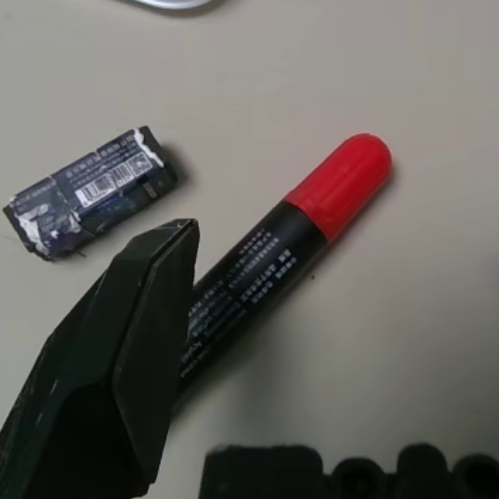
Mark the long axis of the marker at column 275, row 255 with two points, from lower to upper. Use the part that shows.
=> column 163, row 375 and column 381, row 140
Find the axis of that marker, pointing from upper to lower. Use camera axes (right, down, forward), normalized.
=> [-0.68, 0.72, -0.16]
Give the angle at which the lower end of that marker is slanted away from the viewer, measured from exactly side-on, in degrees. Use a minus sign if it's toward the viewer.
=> -12
